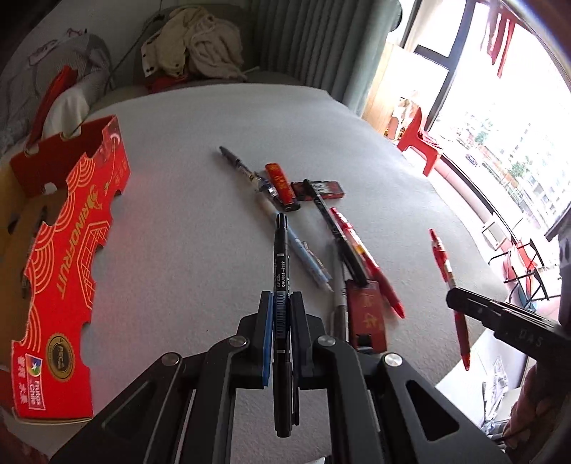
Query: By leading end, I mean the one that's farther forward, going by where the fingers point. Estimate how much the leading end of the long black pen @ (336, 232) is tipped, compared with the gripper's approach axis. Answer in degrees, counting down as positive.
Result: -39
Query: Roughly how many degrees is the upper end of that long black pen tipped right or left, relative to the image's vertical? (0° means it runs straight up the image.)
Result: 29 degrees left
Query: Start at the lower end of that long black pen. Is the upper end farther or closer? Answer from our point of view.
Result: Farther
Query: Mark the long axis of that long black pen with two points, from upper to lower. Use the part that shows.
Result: (305, 179) and (364, 286)
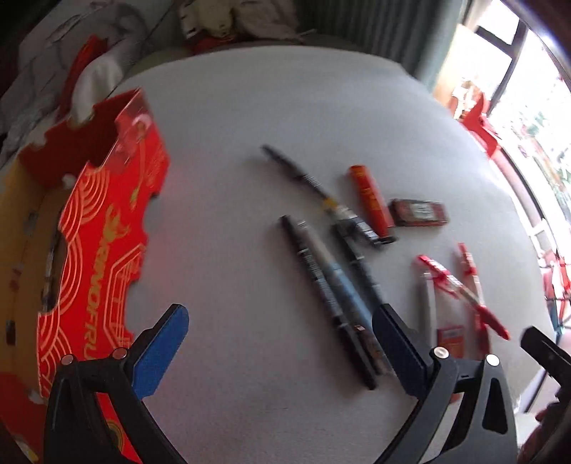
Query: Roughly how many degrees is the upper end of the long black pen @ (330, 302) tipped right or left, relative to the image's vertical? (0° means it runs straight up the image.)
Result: 28 degrees left
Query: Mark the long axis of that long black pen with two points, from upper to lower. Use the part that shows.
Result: (283, 216) and (374, 388)
